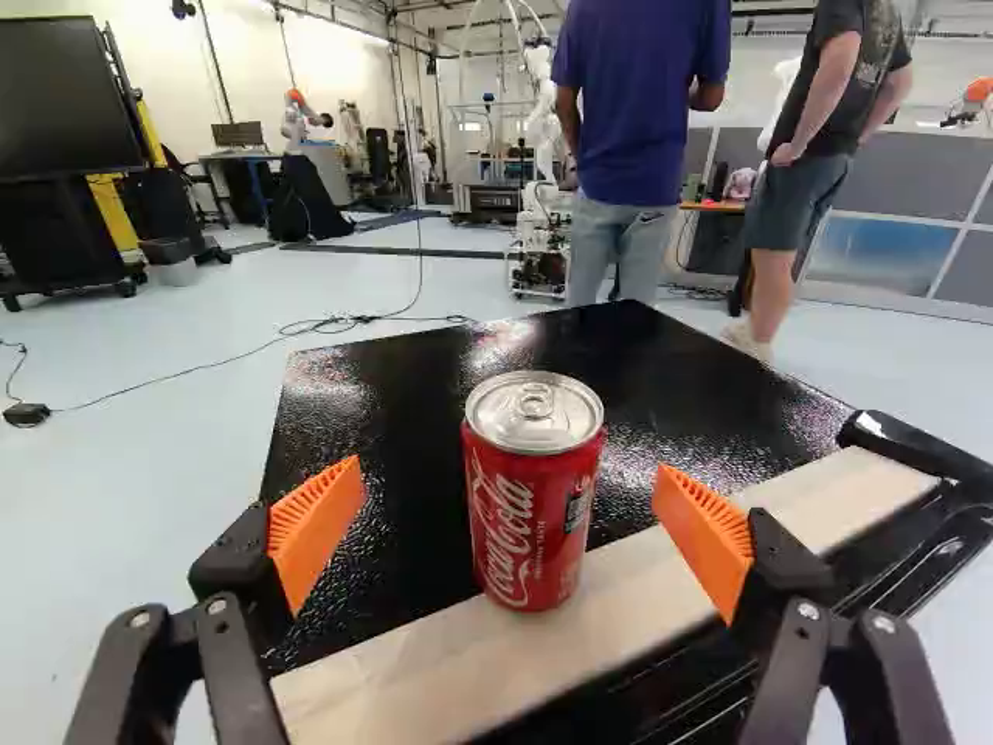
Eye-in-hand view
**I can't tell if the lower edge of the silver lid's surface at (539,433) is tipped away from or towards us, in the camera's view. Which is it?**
Towards

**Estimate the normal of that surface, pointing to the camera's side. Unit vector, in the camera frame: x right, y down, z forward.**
x=-0.02, y=-0.83, z=-0.56

